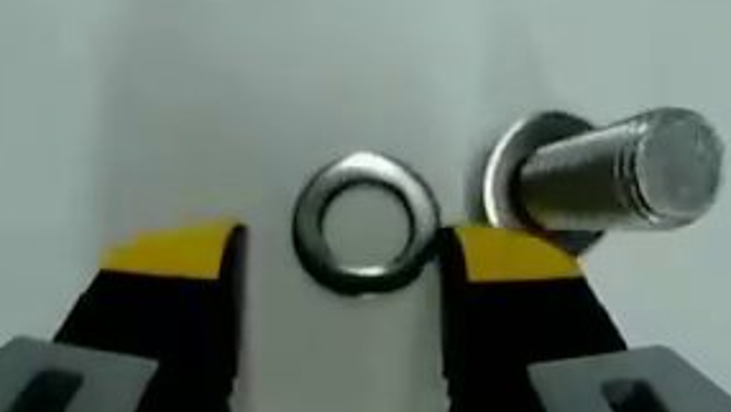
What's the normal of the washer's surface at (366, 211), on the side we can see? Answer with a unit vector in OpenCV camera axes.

x=0.06, y=0.04, z=-1.00

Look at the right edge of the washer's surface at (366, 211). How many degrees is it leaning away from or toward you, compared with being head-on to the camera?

3° away from me

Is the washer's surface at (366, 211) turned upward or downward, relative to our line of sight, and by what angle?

3° downward

